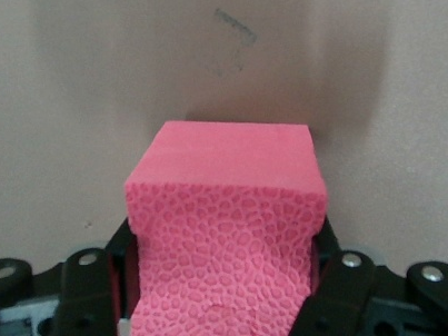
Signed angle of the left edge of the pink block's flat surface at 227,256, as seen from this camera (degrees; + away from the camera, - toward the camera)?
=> 4
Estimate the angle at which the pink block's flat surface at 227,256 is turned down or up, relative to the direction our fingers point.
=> 3 degrees down
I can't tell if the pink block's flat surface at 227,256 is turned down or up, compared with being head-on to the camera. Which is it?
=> down
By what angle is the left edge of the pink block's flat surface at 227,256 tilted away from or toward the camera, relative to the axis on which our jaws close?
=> 0 degrees
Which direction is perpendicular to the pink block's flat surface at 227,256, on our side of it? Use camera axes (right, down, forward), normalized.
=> [-0.08, 0.34, -0.94]
